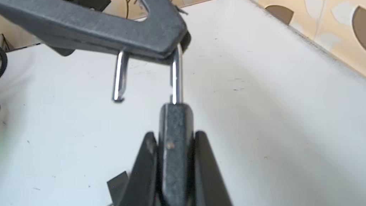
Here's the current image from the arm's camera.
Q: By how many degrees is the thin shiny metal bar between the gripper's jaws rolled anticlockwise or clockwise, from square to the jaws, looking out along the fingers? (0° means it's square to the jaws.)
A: 2 degrees clockwise
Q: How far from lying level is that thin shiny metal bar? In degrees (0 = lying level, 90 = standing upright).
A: 43 degrees
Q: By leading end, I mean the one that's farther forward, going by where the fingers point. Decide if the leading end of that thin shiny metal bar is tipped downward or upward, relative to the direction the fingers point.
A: Upward
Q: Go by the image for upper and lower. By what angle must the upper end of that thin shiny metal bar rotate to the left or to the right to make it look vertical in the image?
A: Turn it 1 degree to the left
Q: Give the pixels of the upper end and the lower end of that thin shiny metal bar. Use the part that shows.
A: (177, 43) and (176, 103)
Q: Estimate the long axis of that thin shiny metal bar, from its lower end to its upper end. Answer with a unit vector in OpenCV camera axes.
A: (0.02, -1.00, -0.07)
